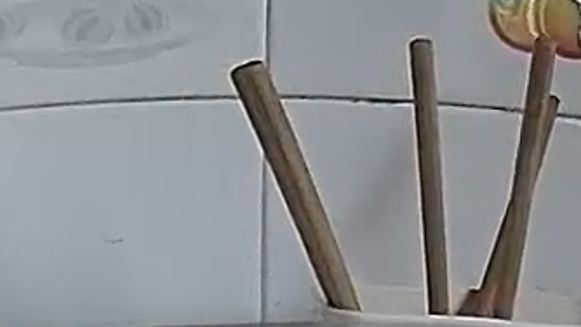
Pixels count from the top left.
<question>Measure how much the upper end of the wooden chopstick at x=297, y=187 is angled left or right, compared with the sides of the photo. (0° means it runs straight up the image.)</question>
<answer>left by 22°</answer>
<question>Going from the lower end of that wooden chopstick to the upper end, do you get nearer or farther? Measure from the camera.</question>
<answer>nearer</answer>
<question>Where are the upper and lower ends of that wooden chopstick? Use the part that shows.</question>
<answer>x=245, y=63 and x=348, y=313</answer>
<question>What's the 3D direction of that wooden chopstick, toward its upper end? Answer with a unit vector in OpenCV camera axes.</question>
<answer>(-0.34, -0.88, -0.34)</answer>
